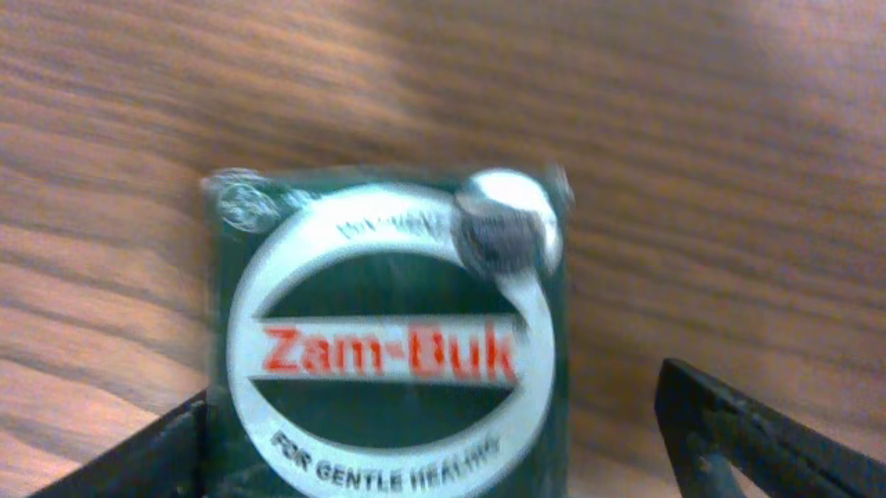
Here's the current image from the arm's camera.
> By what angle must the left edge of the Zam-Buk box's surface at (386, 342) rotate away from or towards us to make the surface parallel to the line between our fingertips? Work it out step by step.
Normal (right, down, forward): [-0.01, -0.04, -1.00]
Line between the fingertips: [1.00, 0.01, 0.00]
Result: turn it towards us by 1 degree
